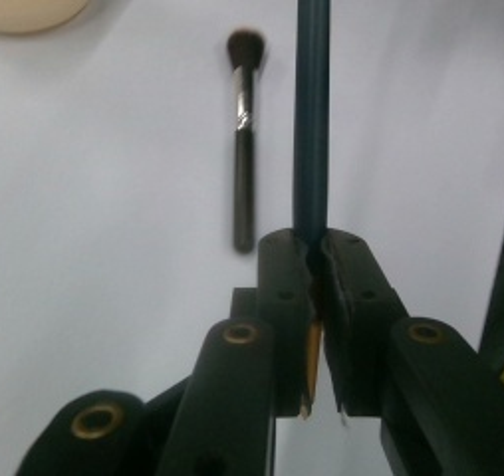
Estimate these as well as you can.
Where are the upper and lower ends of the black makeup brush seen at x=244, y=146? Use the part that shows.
x=245, y=30 and x=243, y=252
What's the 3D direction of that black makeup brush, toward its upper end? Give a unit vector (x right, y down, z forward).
(0.00, -0.93, 0.37)
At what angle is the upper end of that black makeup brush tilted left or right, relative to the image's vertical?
1 degree right
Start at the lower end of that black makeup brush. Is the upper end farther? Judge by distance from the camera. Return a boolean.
True
